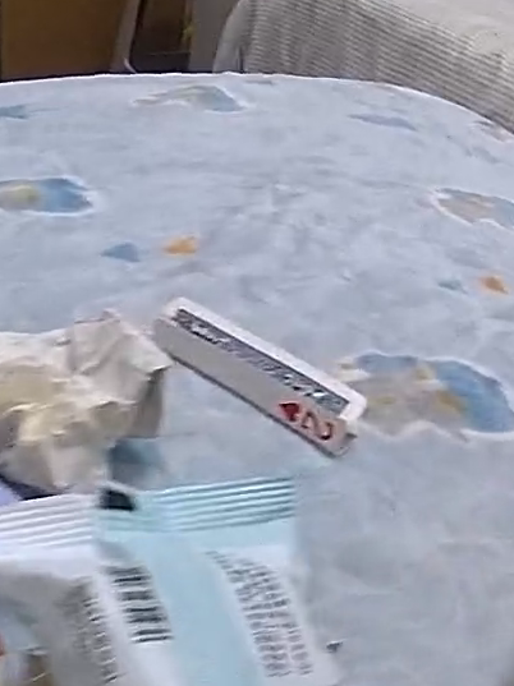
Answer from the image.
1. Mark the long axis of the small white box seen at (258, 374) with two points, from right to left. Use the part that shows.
(357, 435) and (158, 316)
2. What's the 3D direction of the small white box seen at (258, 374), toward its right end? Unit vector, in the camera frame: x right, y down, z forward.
[0.80, 0.45, -0.40]
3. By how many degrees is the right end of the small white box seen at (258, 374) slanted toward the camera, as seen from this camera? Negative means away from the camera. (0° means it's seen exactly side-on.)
23
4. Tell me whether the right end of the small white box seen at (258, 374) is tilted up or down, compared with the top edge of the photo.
down
